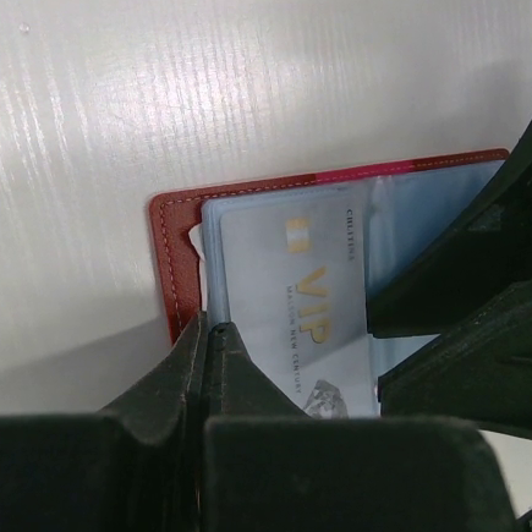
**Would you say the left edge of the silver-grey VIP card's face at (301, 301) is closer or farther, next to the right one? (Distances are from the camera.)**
Closer

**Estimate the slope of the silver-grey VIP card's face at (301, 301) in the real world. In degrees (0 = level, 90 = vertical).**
3 deg

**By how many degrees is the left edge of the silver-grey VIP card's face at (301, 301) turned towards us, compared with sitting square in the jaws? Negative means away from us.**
24

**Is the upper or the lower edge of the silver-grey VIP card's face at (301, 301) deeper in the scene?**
Lower

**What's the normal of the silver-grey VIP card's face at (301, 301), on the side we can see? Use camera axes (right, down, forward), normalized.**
x=0.45, y=0.09, z=-0.89

